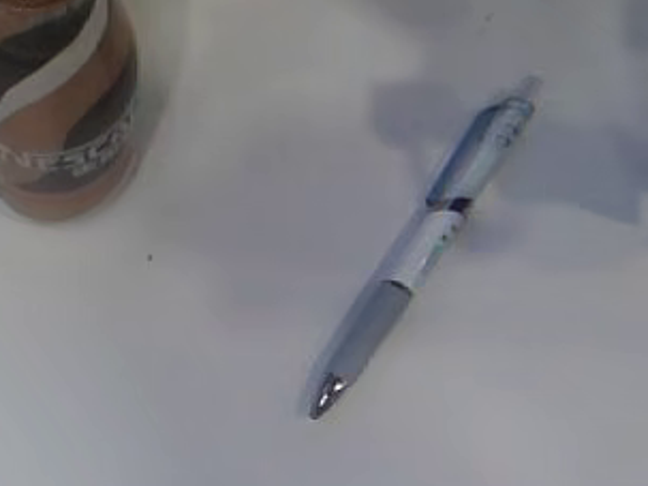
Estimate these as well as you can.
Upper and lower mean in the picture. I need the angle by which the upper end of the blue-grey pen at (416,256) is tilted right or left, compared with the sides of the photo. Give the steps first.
Ends: upper (531,75); lower (313,418)
Result: 32 deg right.
